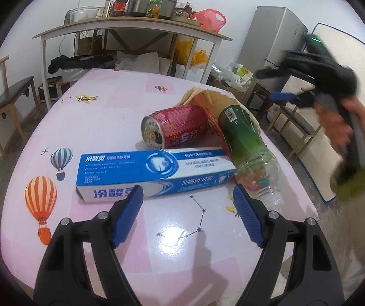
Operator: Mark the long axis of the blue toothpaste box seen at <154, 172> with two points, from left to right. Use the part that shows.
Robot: <75, 179> and <234, 161>
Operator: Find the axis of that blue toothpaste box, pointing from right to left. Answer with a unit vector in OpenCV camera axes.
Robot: x=-0.93, y=0.08, z=-0.37
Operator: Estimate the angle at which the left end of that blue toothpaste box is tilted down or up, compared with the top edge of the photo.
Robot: Down by 6 degrees
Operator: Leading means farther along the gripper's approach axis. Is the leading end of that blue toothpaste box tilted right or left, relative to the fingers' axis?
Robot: Right
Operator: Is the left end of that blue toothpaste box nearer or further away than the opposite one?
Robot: Nearer
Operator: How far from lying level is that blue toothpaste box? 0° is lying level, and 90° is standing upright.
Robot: 1 degree
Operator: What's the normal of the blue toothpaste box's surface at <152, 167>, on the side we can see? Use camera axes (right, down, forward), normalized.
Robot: x=0.22, y=-0.69, z=-0.69
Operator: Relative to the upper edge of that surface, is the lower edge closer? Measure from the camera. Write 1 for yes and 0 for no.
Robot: 1
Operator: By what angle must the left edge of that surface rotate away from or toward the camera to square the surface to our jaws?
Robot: Turn it away from the camera by 14 degrees
